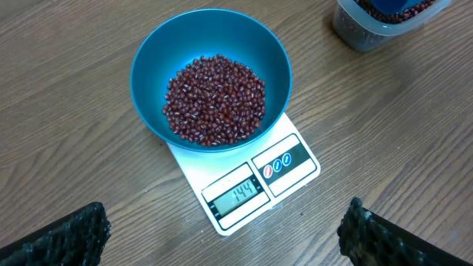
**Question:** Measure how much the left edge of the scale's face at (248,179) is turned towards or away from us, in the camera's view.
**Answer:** 8° towards.

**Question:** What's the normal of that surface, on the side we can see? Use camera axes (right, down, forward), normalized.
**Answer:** [0.09, -0.22, -0.97]

